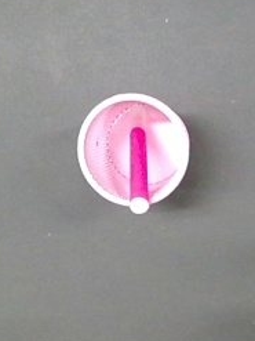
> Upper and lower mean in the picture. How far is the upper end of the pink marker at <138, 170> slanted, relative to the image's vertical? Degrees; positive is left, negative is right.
2
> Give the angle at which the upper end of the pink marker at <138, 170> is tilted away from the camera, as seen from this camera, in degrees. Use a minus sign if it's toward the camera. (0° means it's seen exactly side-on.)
51
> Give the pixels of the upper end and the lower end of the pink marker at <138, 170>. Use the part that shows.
<136, 127> and <140, 213>
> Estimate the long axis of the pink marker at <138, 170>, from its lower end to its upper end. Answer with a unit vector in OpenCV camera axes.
[-0.01, -0.64, 0.77]
